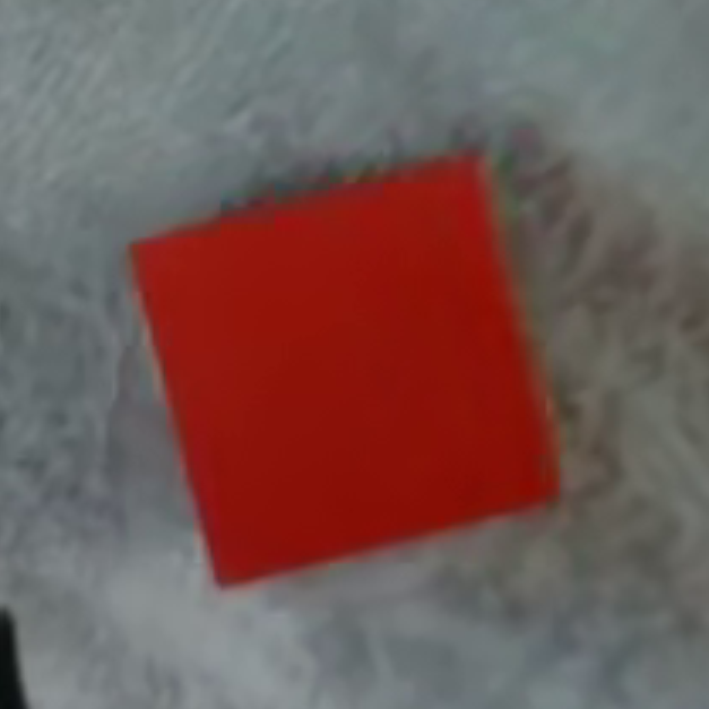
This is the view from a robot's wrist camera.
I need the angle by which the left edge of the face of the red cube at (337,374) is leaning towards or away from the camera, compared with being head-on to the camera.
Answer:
Away by 3°
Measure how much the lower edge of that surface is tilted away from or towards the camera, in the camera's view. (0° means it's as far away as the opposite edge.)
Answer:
Away by 5°
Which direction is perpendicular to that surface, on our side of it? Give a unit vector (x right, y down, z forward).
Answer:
x=-0.05, y=0.08, z=-1.00
